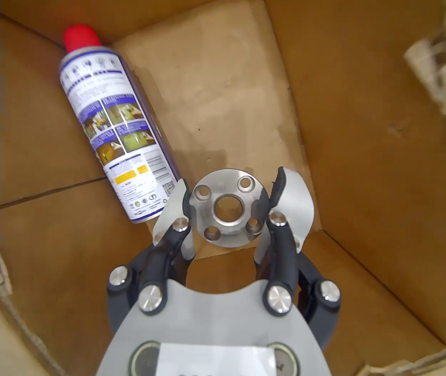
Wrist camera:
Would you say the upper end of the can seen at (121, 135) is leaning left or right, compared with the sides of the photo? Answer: Left.
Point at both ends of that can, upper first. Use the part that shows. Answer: (76, 25) and (159, 216)
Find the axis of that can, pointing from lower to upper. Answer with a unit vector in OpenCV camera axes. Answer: (-0.36, -0.91, -0.20)
